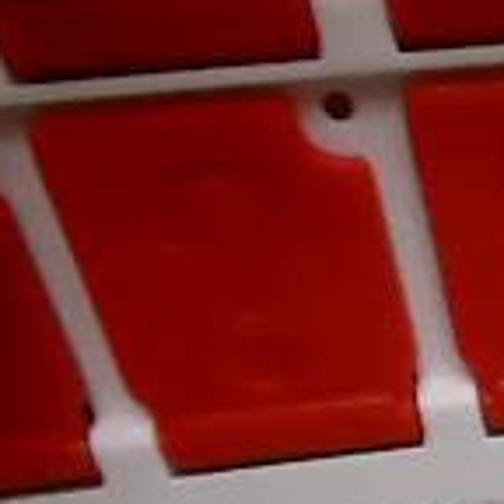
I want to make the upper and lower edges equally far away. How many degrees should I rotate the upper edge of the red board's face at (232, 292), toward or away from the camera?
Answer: Turn it 23° away from the camera
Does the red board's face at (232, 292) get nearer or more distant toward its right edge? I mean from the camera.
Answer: Nearer
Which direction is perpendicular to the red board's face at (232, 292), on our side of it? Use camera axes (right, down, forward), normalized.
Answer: [-0.19, 0.36, -0.92]
